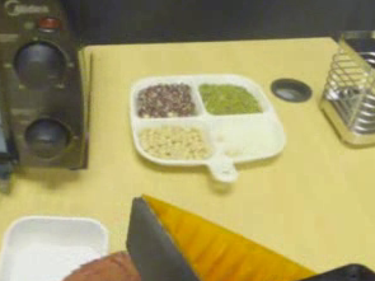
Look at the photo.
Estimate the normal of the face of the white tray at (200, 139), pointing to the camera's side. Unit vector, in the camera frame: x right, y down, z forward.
[0.09, -0.72, -0.68]
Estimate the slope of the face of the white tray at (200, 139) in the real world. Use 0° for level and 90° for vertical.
2 degrees
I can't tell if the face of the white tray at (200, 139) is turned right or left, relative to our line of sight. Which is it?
right
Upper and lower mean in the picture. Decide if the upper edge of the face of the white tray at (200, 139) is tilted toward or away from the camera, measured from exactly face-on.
away
